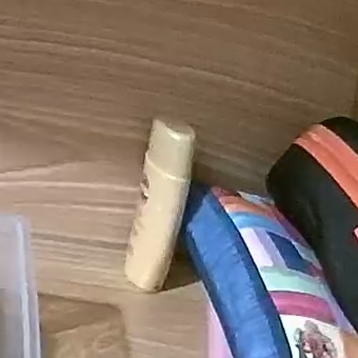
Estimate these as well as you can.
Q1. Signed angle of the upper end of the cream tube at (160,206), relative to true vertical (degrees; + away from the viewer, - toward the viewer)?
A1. 0

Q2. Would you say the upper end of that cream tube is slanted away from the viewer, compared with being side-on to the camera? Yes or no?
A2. No.

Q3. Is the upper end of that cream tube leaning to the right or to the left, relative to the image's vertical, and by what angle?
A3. Right by 12°.

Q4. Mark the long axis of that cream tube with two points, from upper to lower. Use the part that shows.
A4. (176,120) and (140,290)

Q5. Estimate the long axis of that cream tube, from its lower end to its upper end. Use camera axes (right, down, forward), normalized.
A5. (0.24, -0.91, -0.34)

